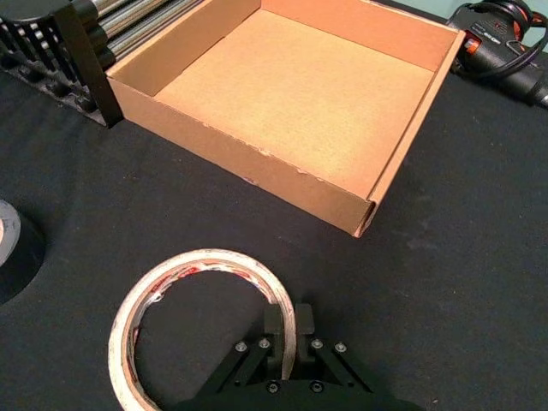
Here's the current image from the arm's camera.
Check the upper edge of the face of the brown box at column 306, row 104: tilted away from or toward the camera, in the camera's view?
Away.

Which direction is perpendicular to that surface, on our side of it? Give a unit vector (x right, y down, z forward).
x=0.03, y=-0.53, z=-0.84

